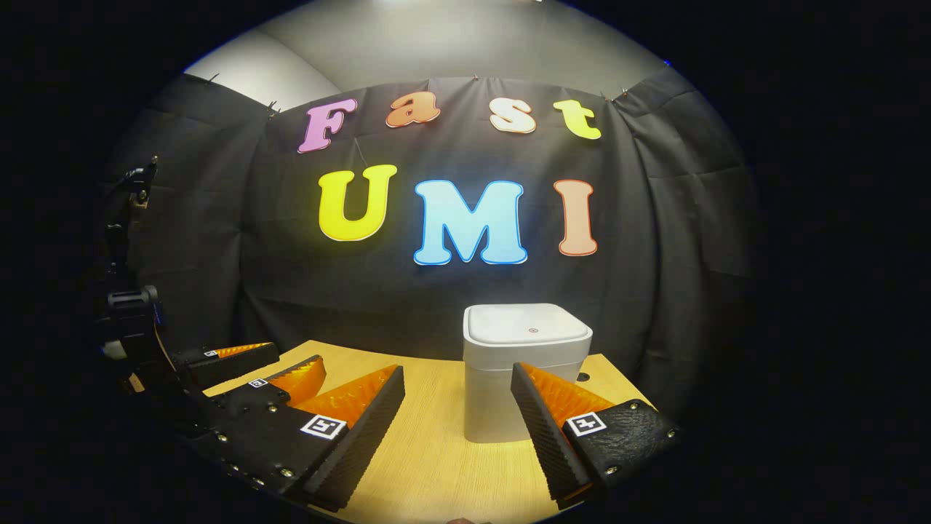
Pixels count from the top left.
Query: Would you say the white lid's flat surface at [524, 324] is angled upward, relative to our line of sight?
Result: yes
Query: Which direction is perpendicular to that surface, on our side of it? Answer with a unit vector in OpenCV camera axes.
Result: (0.00, -1.00, -0.09)
